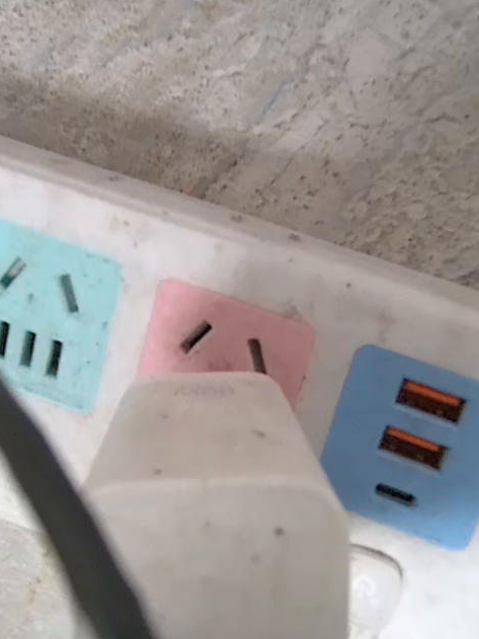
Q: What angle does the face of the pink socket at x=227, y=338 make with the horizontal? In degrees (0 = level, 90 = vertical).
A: 1°
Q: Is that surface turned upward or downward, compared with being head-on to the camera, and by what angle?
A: downward by 15°
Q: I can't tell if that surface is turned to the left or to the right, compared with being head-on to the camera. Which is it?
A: to the left
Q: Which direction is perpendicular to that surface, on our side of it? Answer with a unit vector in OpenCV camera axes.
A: (-0.17, 0.23, -0.96)
